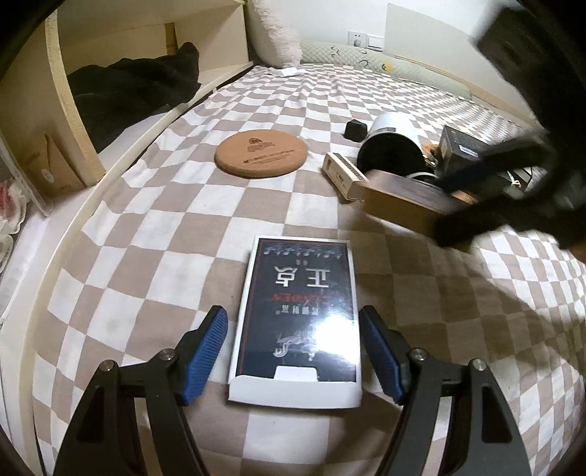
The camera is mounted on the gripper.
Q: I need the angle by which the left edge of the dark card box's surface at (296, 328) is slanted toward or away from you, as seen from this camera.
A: 0°.
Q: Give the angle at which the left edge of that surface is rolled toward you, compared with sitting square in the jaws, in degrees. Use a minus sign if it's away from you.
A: -2
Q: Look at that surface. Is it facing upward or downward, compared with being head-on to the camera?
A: Up.
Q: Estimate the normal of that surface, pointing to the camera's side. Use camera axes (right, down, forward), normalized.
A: [-0.01, -0.68, -0.73]
